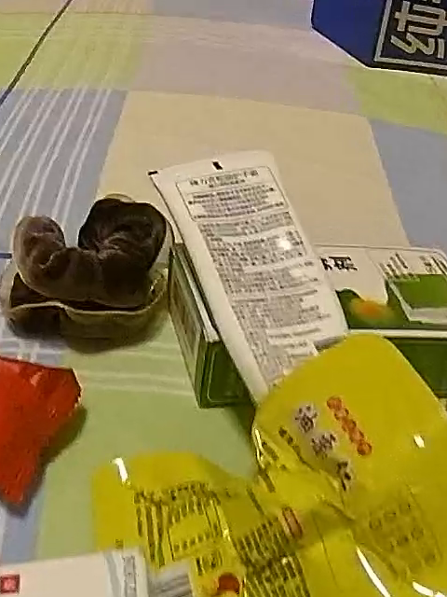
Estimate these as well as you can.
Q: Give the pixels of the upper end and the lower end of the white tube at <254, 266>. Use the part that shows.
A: <200, 152> and <303, 384>
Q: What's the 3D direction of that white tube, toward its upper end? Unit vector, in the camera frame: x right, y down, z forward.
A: x=-0.30, y=-0.80, z=0.52
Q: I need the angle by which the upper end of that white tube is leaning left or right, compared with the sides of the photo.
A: left by 24°
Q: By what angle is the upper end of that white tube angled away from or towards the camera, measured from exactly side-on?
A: away by 34°
